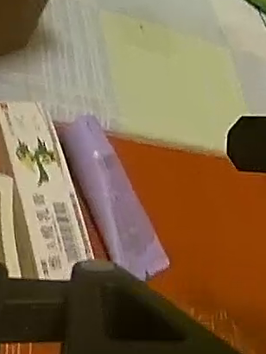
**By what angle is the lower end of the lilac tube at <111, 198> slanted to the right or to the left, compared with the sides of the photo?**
27 degrees right

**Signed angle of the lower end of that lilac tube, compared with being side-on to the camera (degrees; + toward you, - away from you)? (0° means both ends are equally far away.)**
4

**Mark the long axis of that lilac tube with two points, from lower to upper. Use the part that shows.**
<149, 278> and <70, 119>

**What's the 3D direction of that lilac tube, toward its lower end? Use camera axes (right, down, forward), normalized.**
x=0.50, y=0.86, z=-0.08

